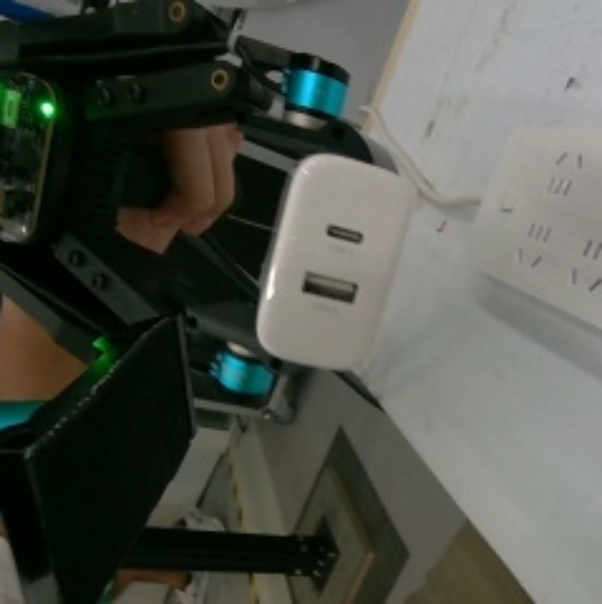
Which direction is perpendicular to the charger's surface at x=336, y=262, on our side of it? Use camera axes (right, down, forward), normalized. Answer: (-0.06, 0.21, -0.98)
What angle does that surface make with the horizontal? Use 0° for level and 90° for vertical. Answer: 71°
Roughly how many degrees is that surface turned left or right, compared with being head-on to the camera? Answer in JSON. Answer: {"direction": "none", "degrees": 0}
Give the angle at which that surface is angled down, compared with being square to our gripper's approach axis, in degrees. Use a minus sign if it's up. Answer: -6
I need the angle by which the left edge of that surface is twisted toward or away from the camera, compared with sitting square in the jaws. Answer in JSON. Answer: {"direction": "toward", "degrees": 4}
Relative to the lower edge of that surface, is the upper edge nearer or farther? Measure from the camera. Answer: nearer
